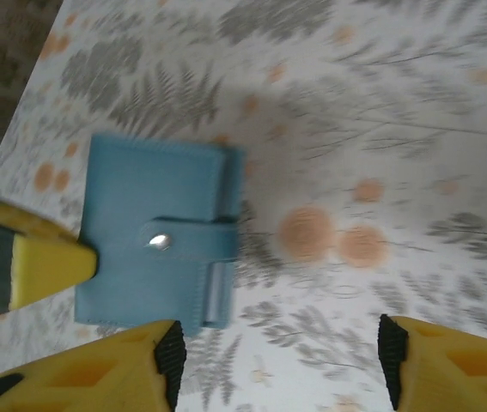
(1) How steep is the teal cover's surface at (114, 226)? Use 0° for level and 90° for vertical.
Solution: 31 degrees.
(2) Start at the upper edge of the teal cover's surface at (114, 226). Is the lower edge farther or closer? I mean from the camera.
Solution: Farther.
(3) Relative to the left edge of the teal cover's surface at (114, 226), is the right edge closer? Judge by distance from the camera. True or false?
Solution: True.
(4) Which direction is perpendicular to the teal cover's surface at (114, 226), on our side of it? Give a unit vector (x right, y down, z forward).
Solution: x=-0.12, y=0.08, z=-0.99
